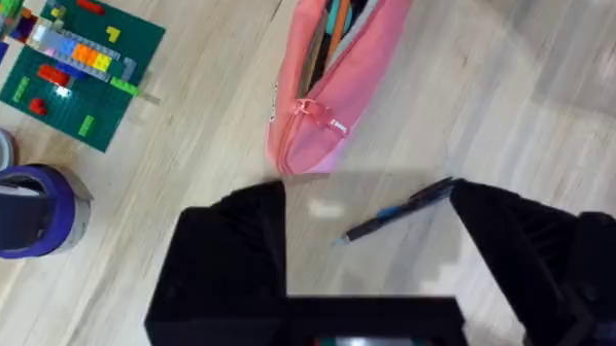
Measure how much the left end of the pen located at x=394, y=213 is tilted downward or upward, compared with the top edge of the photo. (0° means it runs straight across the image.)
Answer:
down by 28°
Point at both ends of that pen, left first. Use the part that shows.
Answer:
x=335, y=244 and x=457, y=180
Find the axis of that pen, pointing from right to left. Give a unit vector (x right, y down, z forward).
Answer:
x=-0.88, y=0.47, z=0.01
